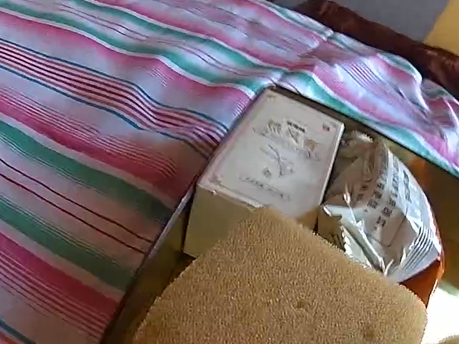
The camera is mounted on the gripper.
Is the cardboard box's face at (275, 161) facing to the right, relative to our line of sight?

Yes

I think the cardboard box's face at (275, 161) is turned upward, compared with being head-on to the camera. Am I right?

Yes

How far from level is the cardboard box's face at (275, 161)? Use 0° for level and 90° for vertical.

4 degrees

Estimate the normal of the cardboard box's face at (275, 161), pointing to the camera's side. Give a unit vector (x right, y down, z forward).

x=0.24, y=-0.71, z=-0.67

